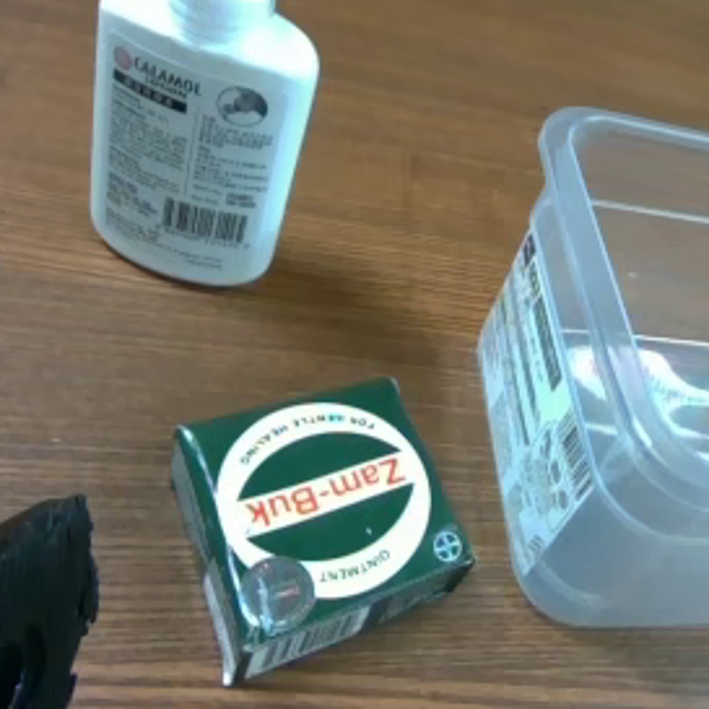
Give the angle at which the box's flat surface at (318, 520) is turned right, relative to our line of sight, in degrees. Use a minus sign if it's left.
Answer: 8
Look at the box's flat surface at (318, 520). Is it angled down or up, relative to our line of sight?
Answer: up
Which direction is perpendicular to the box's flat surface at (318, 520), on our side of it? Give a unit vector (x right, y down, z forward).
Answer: [0.17, -0.54, -0.82]
